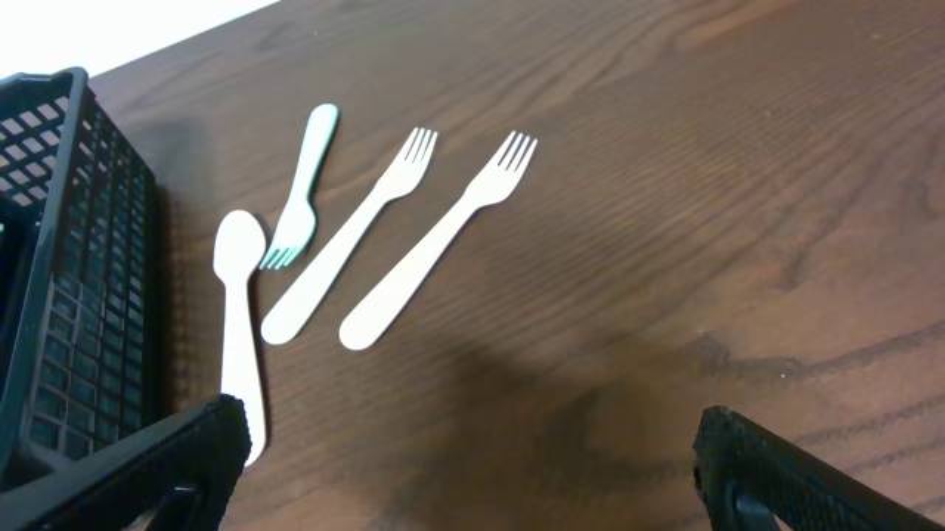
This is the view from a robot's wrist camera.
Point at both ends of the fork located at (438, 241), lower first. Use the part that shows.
(343, 344) and (534, 138)
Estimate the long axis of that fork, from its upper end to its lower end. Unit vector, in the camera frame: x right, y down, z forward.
[-0.61, 0.71, -0.35]
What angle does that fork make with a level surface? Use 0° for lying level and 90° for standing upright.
0 deg
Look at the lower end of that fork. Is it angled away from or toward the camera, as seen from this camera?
Toward
